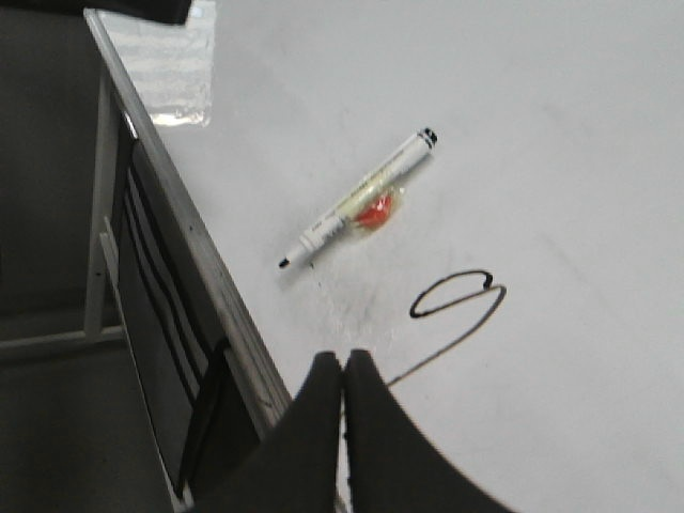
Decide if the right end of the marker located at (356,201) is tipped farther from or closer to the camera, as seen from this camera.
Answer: Farther
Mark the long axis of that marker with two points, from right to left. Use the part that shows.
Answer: (433,132) and (281,268)
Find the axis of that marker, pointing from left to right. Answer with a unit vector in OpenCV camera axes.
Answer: x=0.74, y=-0.67, z=0.08
